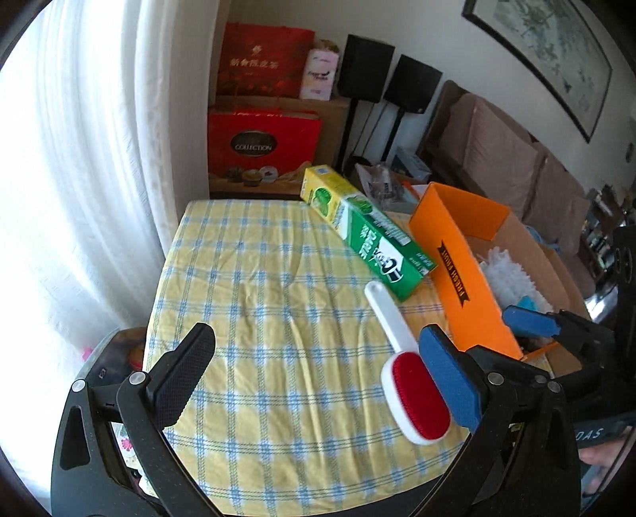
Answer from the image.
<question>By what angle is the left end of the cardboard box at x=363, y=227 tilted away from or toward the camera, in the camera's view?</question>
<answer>25° away from the camera</answer>
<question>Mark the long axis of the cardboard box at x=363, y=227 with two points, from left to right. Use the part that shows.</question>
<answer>x=304, y=172 and x=420, y=284</answer>
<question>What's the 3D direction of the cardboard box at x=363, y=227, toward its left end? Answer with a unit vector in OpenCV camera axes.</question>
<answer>[-0.59, -0.69, 0.42]</answer>
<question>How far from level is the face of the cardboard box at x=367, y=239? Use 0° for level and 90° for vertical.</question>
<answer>89°</answer>
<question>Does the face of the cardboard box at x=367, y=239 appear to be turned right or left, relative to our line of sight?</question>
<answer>left</answer>
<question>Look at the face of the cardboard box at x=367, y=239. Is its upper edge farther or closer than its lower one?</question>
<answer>closer</answer>
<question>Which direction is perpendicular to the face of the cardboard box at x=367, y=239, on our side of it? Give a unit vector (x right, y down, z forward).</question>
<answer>[-0.78, 0.35, -0.52]</answer>
